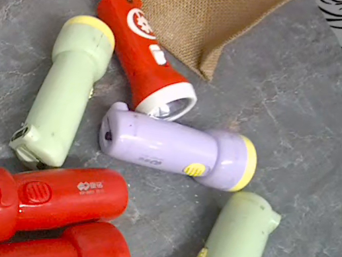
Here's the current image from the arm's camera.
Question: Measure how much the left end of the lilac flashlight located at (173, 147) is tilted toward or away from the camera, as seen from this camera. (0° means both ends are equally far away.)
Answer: toward by 35°

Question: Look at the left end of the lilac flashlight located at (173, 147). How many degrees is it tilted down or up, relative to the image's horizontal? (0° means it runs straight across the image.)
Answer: up by 14°

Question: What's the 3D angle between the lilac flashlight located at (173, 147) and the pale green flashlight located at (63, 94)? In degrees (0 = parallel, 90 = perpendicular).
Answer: 72°

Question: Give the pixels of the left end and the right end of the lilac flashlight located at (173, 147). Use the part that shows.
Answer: (100, 129) and (255, 168)

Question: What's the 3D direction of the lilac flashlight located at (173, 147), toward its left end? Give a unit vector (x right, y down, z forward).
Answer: [-0.81, -0.21, -0.54]

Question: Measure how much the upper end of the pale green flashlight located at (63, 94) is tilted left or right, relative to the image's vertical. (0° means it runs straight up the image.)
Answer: right by 22°

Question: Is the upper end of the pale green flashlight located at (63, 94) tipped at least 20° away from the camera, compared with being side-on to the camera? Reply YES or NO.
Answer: YES

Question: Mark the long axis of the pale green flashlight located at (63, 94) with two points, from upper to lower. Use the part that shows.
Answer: (95, 17) and (32, 169)

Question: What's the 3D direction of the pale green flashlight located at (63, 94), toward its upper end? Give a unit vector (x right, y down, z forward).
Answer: [0.20, -0.78, 0.60]

